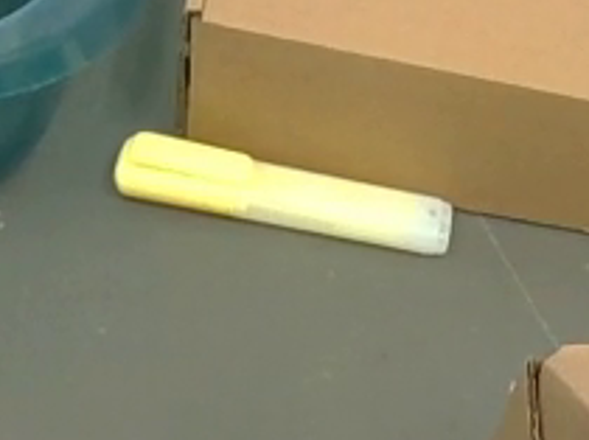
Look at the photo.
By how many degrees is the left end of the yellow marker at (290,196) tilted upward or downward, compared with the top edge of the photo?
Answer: 12 degrees up
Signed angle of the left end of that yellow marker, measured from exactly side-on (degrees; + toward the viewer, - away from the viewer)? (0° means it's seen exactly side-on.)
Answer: 1
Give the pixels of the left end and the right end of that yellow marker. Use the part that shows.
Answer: (117,159) and (450,230)
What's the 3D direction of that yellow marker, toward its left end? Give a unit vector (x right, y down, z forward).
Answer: [-0.98, -0.19, -0.03]
